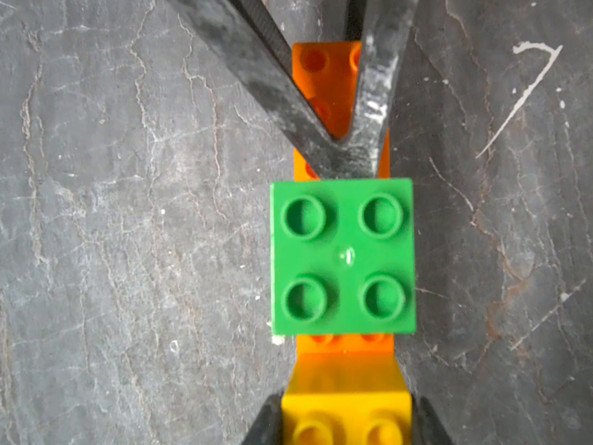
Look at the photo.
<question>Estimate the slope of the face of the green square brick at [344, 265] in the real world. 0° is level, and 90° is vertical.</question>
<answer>3 degrees</answer>
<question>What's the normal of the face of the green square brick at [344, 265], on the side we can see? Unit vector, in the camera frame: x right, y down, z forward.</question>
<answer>[-0.10, 0.00, -1.00]</answer>
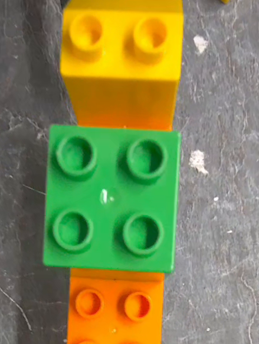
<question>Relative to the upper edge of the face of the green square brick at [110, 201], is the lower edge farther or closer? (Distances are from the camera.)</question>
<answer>closer</answer>
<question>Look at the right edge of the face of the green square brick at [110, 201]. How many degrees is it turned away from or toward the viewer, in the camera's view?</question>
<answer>toward the viewer by 5 degrees</answer>
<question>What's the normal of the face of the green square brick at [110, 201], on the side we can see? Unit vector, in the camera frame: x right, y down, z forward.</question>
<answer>[-0.04, -0.29, -0.95]</answer>
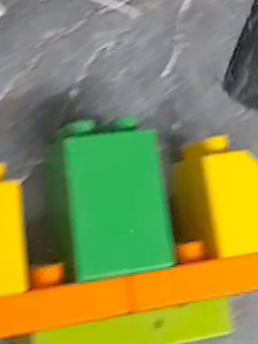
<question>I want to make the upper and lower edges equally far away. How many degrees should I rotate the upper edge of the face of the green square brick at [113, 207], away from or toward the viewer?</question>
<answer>turn it toward the viewer by 4 degrees</answer>
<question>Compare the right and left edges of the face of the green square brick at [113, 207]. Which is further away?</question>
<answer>the right edge</answer>
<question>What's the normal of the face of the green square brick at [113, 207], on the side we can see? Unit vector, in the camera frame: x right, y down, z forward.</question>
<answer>[0.30, -0.10, -0.95]</answer>
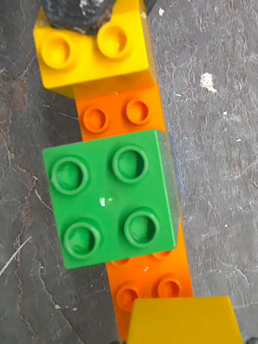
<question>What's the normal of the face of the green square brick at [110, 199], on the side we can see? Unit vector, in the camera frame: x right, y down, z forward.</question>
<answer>[-0.12, 0.09, -0.99]</answer>
